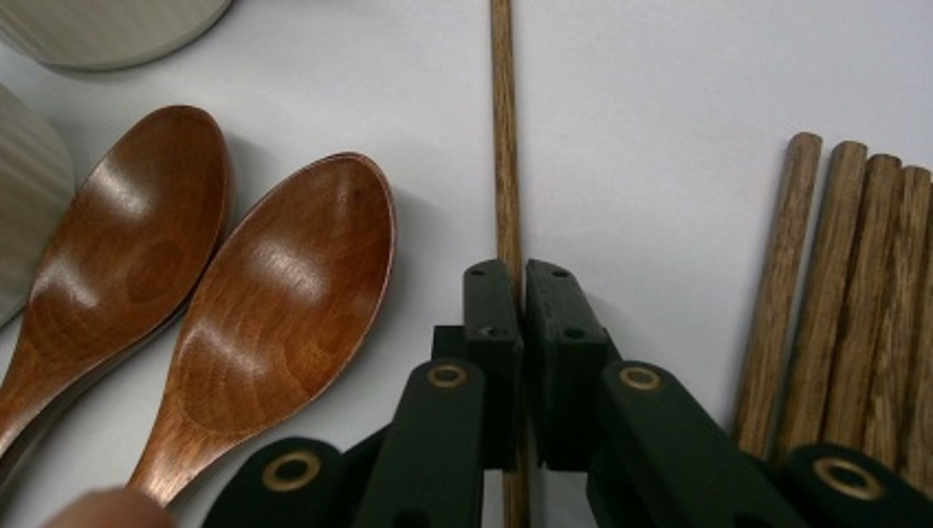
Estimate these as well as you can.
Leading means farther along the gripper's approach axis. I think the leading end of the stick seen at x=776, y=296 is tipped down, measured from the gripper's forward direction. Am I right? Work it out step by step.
Ends: upper x=805, y=135; lower x=746, y=452
Axis, lower to upper (right, down, forward): x=0.39, y=-0.85, z=0.35
Fingers: x=0.00, y=-0.31, z=0.95
Result: No.

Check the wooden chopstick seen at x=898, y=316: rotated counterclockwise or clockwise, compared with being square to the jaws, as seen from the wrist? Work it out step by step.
Ends: upper x=917, y=168; lower x=880, y=465
Axis, lower to upper (right, down, forward): x=0.42, y=-0.84, z=0.35
Fingers: x=0.00, y=-0.31, z=0.95
Result: Clockwise.

